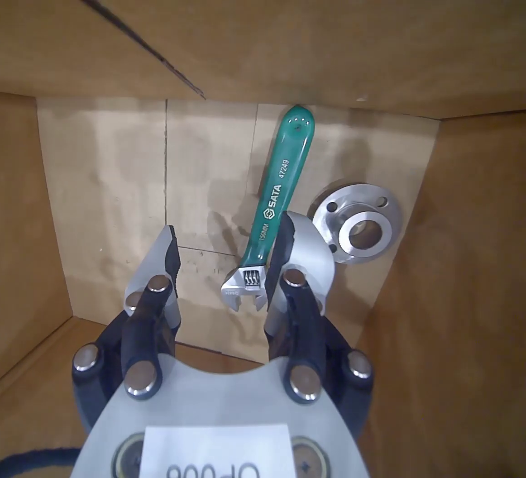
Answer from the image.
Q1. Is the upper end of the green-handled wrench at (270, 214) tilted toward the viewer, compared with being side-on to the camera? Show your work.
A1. Ends: upper (305, 107); lower (236, 310)
Axis, lower to upper (right, down, forward): [0.31, -0.88, -0.37]
Result: yep

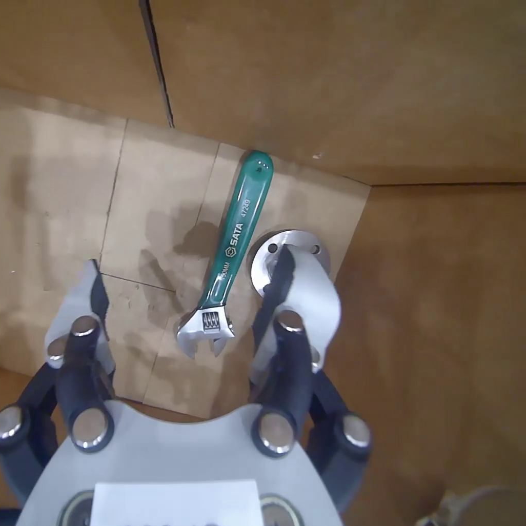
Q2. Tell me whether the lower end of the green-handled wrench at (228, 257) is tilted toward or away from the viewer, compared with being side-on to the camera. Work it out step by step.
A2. Ends: lower (195, 359); upper (261, 152)
Axis, upper to lower (right, down, forward): [-0.32, 0.93, 0.19]
Result: away

